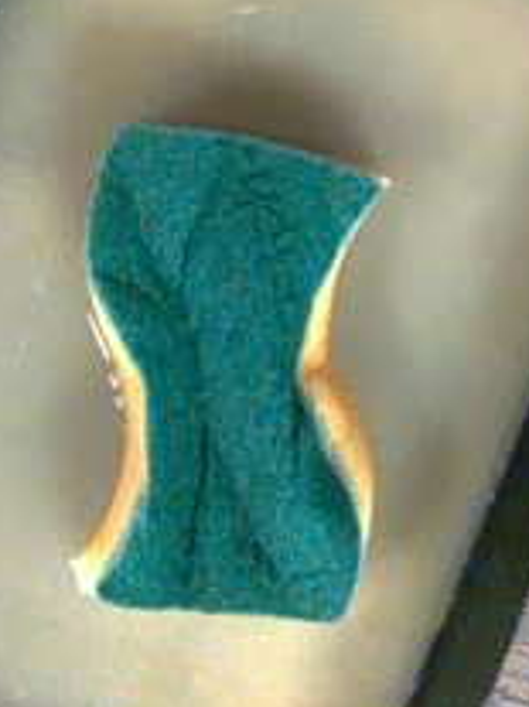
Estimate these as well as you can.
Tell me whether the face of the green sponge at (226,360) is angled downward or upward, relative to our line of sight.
Down.
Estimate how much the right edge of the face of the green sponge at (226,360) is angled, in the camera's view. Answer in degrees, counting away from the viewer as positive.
-4
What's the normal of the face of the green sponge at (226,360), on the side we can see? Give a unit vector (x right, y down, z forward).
x=-0.03, y=0.15, z=-0.99
